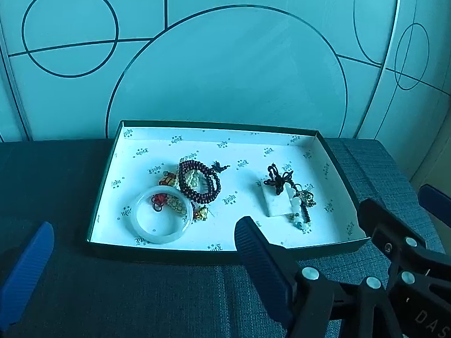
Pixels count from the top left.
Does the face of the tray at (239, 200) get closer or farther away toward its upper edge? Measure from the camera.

Farther away

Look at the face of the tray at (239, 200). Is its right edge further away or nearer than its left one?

Further away

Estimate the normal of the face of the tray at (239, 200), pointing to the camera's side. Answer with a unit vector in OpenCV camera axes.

(0.18, -0.71, -0.68)

